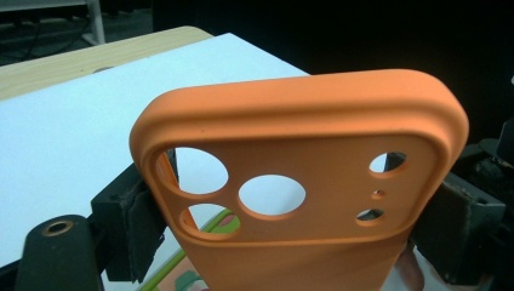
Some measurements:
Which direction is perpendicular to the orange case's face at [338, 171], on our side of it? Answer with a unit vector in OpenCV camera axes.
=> [-0.04, 0.64, -0.76]
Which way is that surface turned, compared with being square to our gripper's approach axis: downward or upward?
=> downward
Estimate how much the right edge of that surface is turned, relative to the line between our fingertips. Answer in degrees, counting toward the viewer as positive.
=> 2
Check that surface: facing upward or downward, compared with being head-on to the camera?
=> downward
